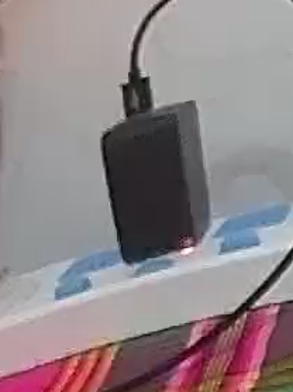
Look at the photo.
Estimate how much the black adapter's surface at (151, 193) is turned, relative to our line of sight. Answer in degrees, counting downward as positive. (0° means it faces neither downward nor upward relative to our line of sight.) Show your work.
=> Normal (right, down, forward): x=-0.19, y=0.25, z=-0.95
Result: 15
